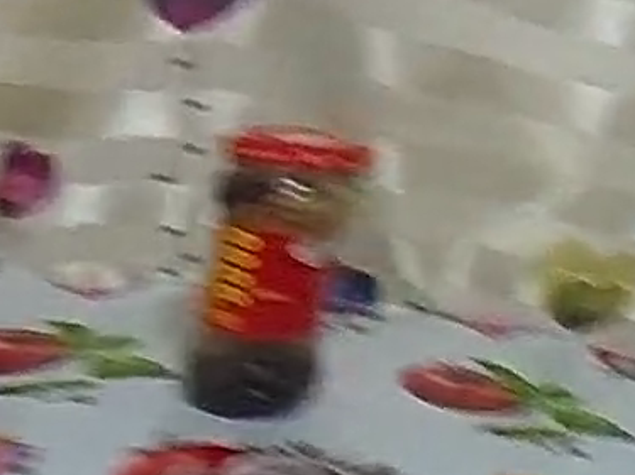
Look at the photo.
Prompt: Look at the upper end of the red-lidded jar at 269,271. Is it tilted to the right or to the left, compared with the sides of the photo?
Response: To the right

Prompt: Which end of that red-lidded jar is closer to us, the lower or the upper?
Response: The upper end

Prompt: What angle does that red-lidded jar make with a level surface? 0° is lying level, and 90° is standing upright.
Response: 88 degrees

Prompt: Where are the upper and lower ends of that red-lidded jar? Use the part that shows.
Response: 306,127 and 238,418

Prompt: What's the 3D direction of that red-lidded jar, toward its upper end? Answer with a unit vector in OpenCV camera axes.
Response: [0.19, -0.95, -0.23]

